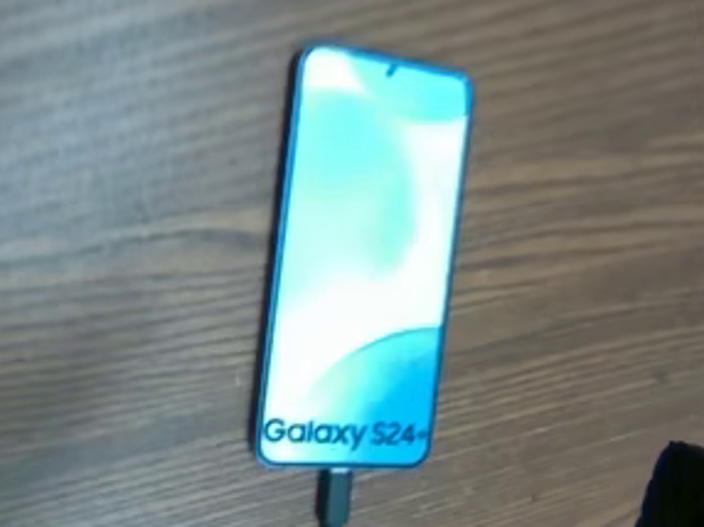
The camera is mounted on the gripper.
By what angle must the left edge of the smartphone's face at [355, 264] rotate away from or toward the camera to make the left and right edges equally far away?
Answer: turn it 27 degrees away from the camera
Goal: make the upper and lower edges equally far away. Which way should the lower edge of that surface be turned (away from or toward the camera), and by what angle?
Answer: turn it 5 degrees toward the camera
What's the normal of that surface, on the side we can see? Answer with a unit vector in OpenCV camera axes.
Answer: [0.45, 0.07, -0.89]
